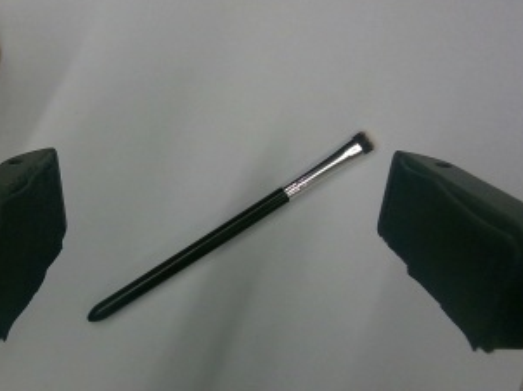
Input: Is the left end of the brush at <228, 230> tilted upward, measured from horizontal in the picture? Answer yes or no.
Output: No.
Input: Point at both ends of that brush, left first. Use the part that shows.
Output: <88, 319> and <368, 139>
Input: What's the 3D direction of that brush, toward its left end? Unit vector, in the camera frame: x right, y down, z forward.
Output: [-0.82, 0.54, -0.20]
